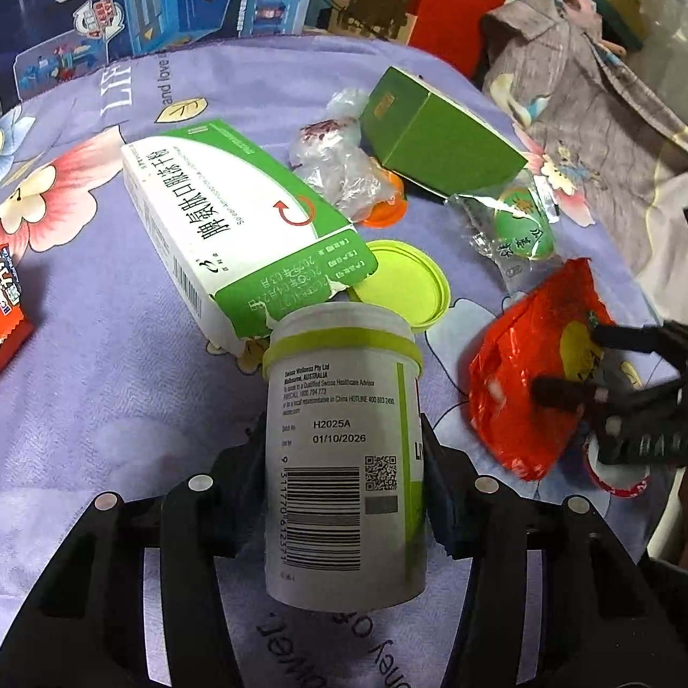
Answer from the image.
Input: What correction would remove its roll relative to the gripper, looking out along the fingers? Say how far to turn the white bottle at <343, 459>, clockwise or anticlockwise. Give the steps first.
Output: Ends: upper <340, 301>; lower <345, 614>
Axis, lower to upper (right, down, forward): (-0.02, -0.92, 0.39)
Fingers: (-0.02, -0.27, 0.96)
Result: Turn it 1 degree clockwise
